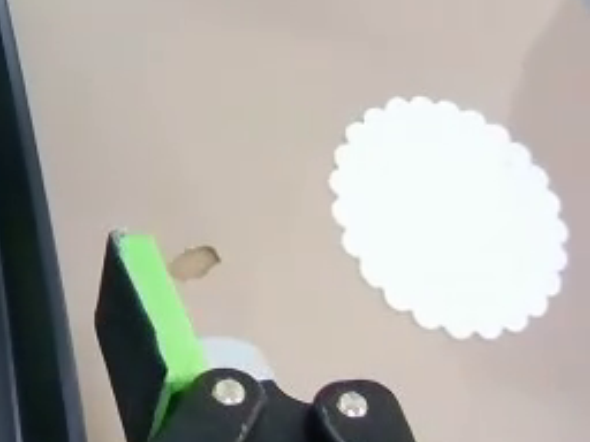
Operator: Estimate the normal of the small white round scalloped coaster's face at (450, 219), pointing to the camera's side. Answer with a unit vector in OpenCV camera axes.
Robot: (0.31, -0.54, -0.78)
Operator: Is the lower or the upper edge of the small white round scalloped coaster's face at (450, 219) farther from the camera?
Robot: upper
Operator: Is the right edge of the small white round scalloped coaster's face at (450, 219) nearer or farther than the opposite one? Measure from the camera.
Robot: farther
